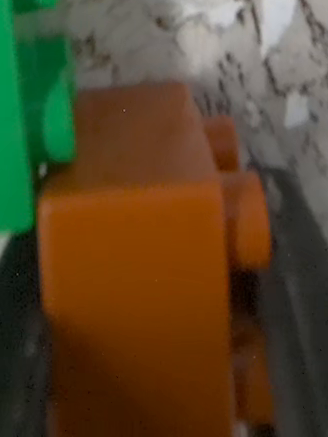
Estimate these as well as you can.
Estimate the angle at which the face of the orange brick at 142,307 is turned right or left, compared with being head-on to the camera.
5° right
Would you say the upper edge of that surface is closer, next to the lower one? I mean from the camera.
yes
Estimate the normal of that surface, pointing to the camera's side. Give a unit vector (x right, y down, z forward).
(0.10, 0.48, -0.87)
